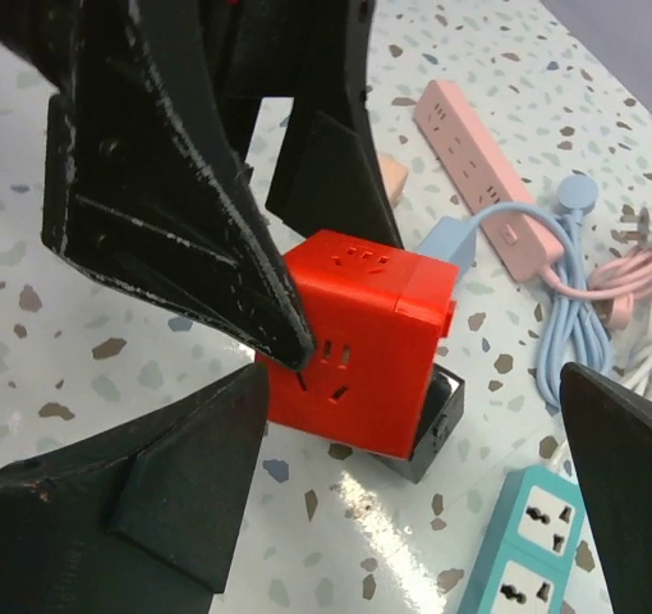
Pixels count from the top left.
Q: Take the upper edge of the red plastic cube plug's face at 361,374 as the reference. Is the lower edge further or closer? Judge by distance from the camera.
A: Further.
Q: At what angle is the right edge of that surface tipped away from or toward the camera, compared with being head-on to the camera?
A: Toward the camera by 14°.
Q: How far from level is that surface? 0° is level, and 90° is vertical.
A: 52°.
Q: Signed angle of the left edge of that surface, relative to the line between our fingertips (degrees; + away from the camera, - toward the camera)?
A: 6
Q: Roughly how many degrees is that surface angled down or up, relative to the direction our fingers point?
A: Up by 28°.
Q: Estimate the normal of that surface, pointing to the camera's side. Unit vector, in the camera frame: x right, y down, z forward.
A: [-0.28, 0.36, -0.89]
